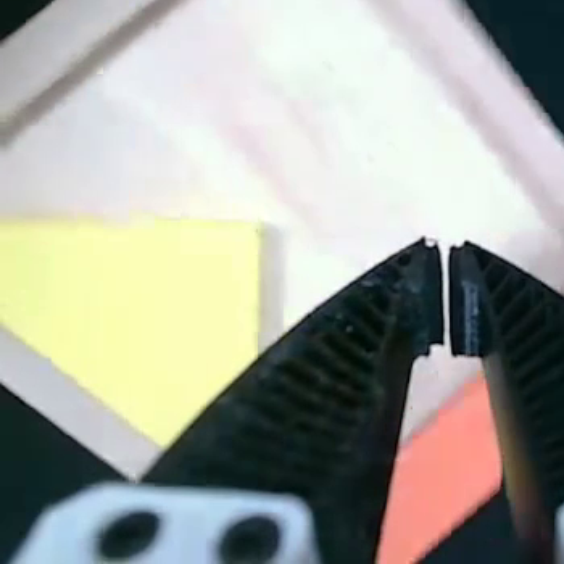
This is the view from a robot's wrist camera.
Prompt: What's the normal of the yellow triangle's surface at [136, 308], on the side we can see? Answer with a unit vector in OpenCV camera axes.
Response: [-0.06, 0.29, -0.95]

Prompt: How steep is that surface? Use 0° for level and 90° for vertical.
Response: 1 degree

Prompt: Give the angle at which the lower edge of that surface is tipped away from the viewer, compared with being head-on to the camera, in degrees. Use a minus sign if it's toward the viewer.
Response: 19

